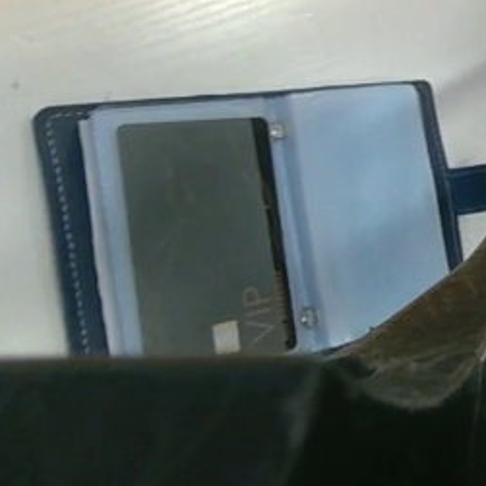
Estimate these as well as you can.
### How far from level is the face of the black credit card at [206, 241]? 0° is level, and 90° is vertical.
4°.

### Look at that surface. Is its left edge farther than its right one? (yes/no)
No.

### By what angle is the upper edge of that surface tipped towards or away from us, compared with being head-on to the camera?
5° away from us.

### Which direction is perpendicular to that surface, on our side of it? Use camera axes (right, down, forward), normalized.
x=0.43, y=-0.08, z=-0.90

